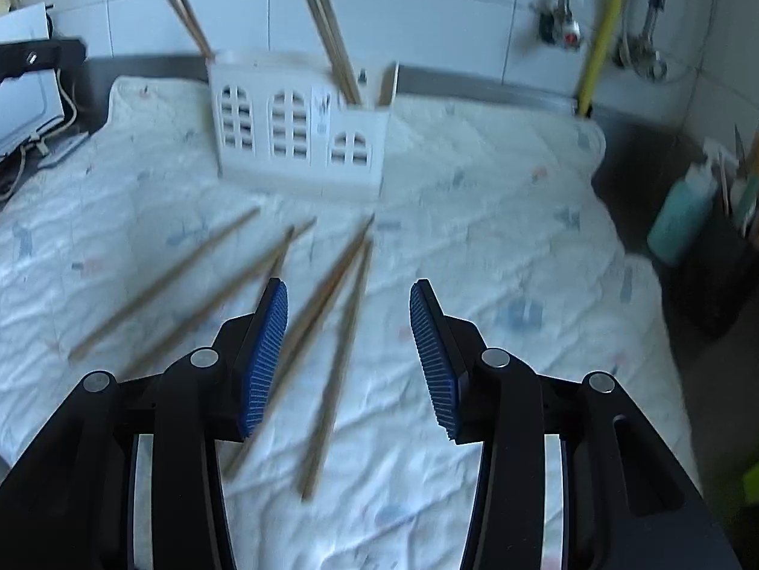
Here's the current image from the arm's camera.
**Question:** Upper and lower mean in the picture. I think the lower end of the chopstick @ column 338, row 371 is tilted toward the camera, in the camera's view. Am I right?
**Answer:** Yes

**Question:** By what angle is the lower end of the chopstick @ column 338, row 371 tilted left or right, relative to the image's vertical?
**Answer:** Left by 14°

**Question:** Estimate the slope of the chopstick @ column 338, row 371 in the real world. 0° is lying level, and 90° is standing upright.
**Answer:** 0°

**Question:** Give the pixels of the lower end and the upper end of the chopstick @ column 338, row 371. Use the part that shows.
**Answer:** column 303, row 500 and column 370, row 239

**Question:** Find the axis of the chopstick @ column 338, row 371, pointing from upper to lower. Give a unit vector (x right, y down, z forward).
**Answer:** (-0.13, 0.73, -0.67)

